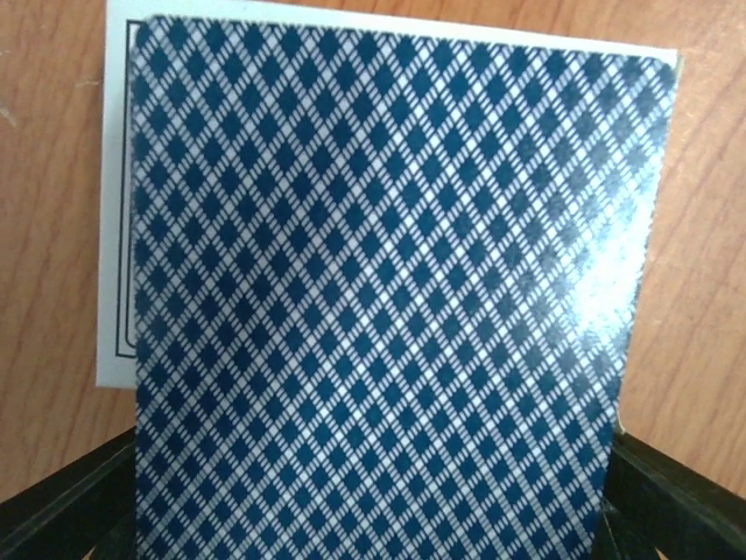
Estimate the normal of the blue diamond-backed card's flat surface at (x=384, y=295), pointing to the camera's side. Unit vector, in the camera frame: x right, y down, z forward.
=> (0.03, 0.19, -0.98)
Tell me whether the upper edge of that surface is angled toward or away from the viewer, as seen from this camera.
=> Toward
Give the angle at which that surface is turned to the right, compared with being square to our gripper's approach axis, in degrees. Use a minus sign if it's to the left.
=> 1
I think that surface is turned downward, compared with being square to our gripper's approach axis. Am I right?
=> Nope
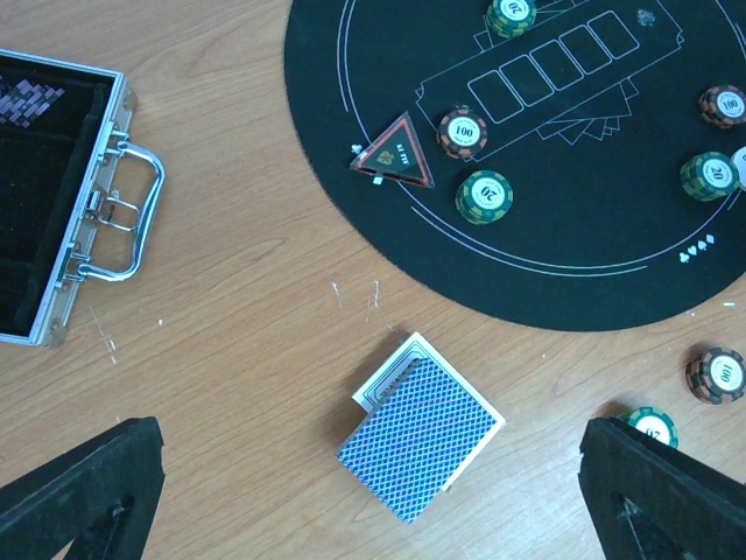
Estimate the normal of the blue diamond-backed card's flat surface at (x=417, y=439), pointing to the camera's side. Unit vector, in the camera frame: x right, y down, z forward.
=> (0.07, -0.21, -0.98)
